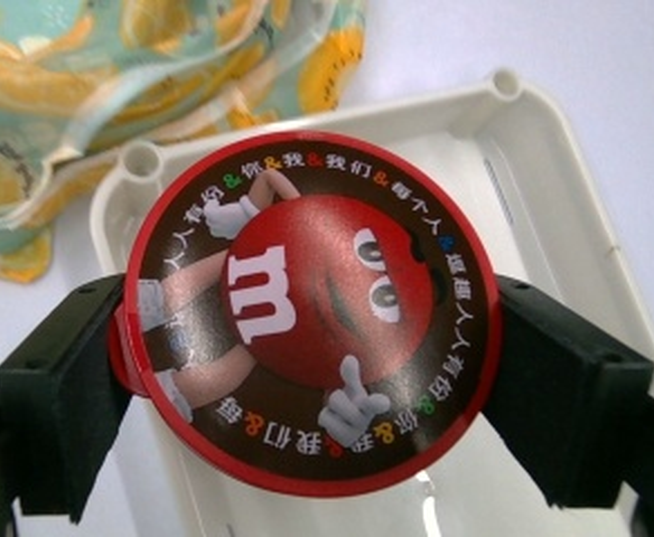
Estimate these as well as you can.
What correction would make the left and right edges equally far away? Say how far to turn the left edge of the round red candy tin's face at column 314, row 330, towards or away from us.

turn it away from us by 11 deg

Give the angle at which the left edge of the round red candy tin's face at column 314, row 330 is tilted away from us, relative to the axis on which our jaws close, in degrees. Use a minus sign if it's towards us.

-4

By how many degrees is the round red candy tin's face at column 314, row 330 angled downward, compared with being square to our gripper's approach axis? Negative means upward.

-33

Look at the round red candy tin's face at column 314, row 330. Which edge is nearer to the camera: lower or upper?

lower

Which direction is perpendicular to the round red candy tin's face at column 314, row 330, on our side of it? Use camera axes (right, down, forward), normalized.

x=0.21, y=-0.28, z=-0.94

